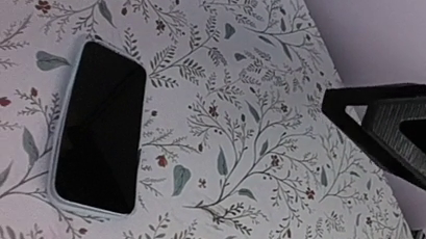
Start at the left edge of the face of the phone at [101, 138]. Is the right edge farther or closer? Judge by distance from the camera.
Farther.
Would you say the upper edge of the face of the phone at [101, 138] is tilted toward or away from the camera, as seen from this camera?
Away.
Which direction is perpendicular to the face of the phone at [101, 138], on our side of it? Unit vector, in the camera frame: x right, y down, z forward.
(0.63, -0.38, -0.67)
